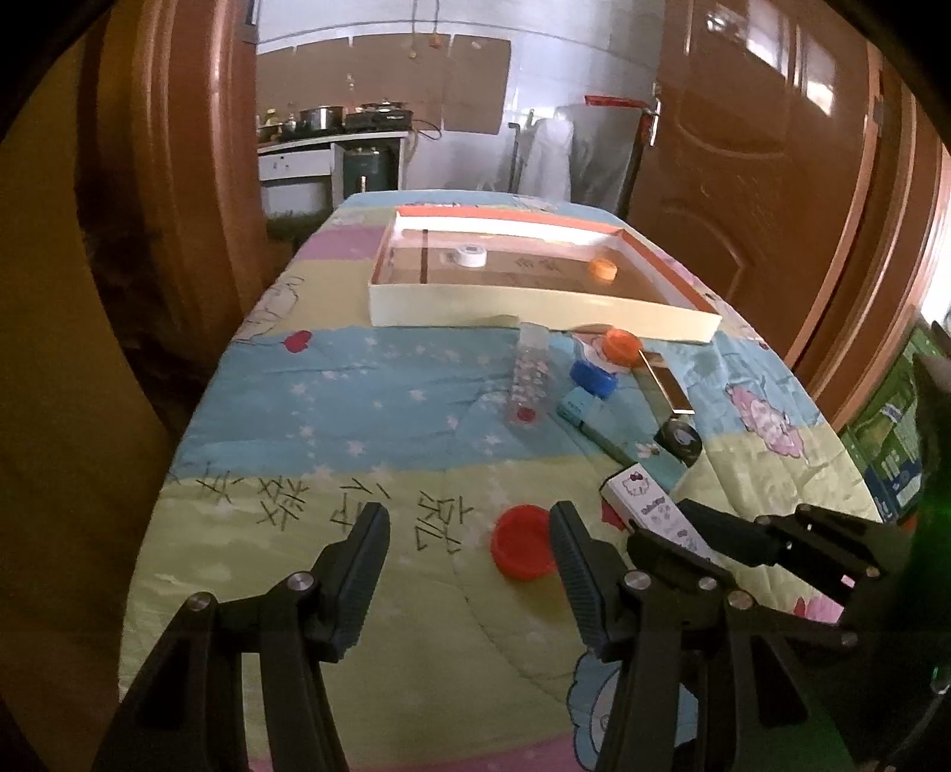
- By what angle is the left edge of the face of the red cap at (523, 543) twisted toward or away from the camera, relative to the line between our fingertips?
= 8 degrees toward
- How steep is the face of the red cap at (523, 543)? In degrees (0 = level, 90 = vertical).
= 8 degrees
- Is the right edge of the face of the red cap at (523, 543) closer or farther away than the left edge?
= Farther away
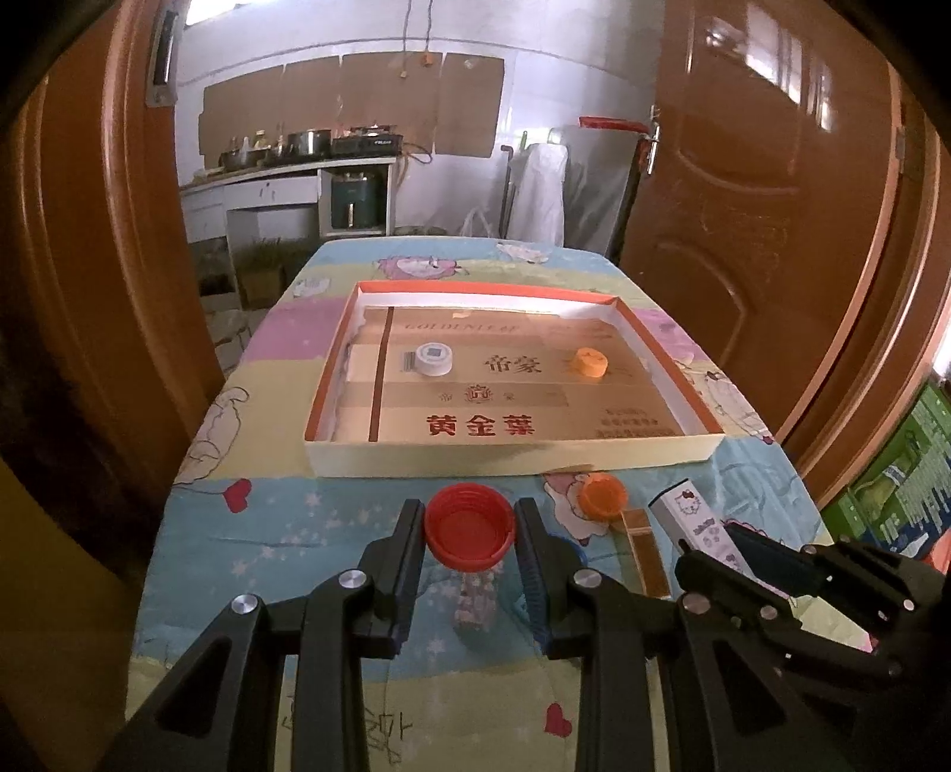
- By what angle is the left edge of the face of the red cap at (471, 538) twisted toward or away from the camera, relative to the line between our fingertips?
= 1 degree toward
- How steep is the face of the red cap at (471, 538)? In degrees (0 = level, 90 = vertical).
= 14 degrees
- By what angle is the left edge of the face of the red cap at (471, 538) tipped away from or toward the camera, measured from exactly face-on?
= 1 degree toward
